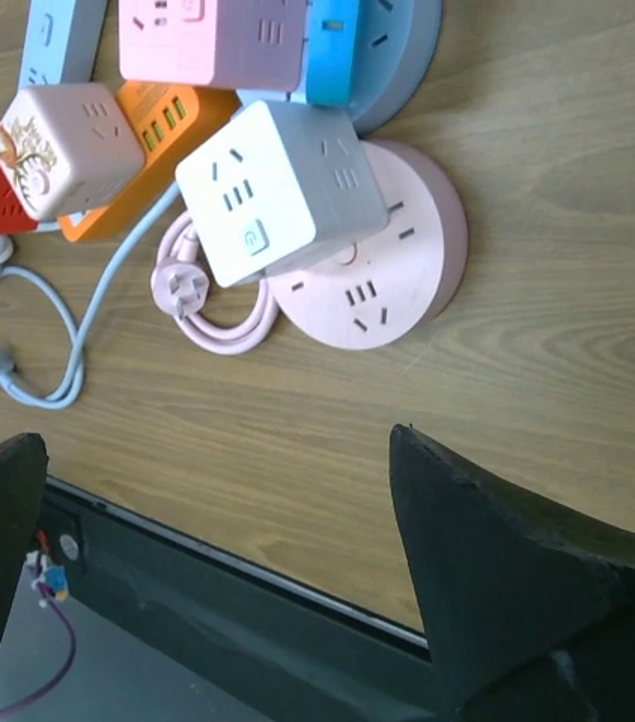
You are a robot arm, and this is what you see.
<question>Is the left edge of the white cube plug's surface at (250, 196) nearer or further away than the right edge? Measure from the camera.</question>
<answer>further away</answer>
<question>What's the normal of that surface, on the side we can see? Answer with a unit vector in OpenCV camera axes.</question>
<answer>[-0.55, 0.28, -0.79]</answer>
